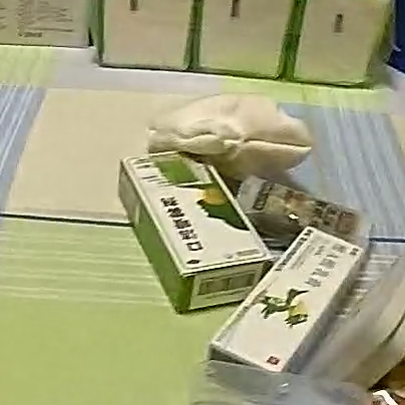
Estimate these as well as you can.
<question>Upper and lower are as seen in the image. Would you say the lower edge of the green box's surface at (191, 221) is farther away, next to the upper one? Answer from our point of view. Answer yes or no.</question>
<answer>no</answer>
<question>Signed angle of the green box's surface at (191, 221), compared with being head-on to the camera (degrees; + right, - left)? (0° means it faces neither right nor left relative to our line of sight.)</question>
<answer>10</answer>
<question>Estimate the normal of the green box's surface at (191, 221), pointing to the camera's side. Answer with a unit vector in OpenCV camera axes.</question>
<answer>(0.11, -0.79, -0.60)</answer>
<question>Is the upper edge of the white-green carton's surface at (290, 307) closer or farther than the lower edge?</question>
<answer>farther</answer>
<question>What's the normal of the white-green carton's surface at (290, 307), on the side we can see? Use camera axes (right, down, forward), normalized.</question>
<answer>(0.10, -0.83, -0.54)</answer>
